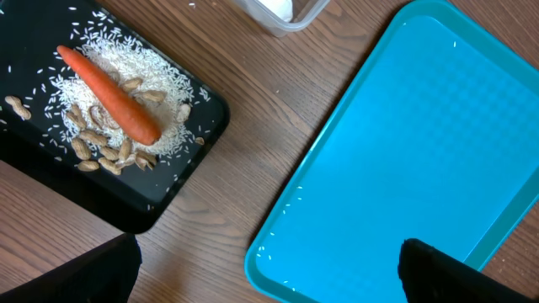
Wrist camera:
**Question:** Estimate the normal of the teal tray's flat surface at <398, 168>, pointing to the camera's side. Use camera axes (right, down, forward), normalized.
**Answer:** (0.08, 0.20, -0.98)

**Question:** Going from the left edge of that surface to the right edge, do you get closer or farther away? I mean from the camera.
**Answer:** farther away

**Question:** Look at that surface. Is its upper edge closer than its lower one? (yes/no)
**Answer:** yes

